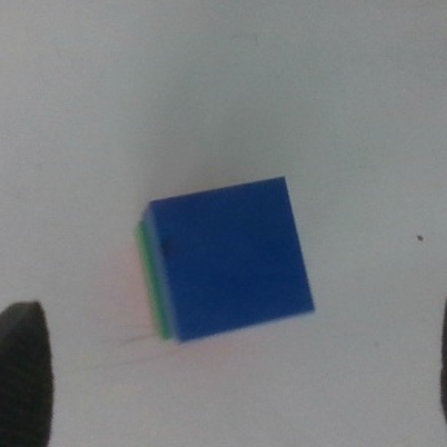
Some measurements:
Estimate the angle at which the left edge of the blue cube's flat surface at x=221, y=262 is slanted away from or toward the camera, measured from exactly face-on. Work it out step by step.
Normal (right, down, forward): [0.16, -0.06, -0.98]
Result: toward the camera by 9°

